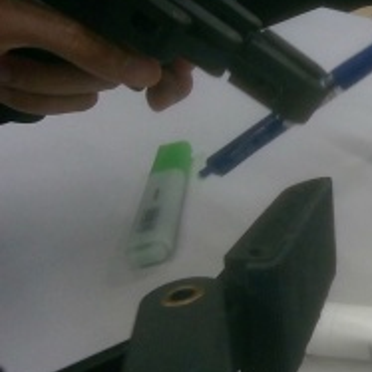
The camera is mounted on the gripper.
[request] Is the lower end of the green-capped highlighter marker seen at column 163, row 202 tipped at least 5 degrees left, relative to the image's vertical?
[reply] Yes.
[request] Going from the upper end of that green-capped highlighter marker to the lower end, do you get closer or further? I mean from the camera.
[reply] Closer.
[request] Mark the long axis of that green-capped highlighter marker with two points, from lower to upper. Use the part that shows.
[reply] column 145, row 268 and column 180, row 140
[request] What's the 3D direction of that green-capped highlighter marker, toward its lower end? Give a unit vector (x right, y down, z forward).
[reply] x=-0.11, y=0.60, z=-0.79
